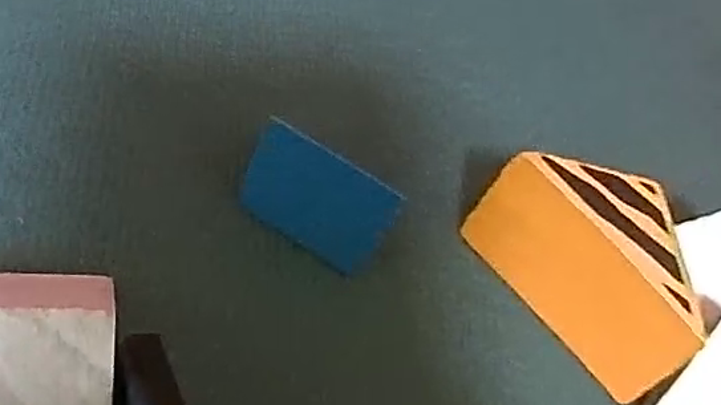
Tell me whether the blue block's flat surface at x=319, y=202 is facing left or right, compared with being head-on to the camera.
left

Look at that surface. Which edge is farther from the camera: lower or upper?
lower

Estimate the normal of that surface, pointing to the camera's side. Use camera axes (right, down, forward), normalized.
(-0.31, 0.57, -0.76)

